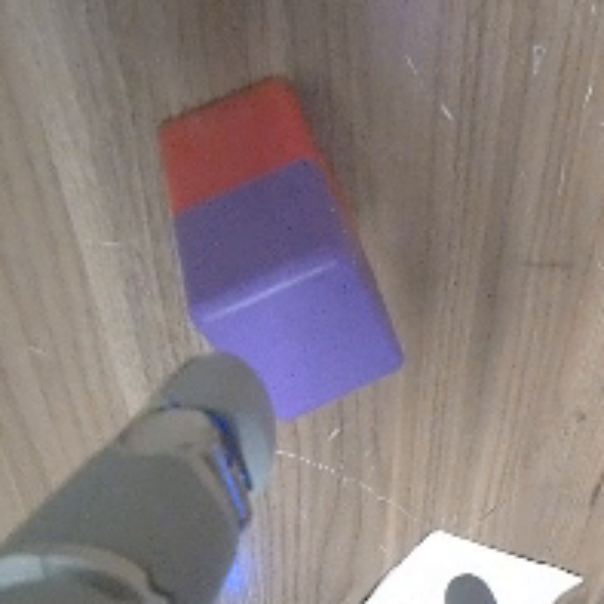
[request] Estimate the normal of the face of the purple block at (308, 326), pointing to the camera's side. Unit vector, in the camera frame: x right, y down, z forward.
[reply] [0.15, 0.55, -0.82]
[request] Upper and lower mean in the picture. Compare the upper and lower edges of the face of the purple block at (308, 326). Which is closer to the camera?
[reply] The upper edge.
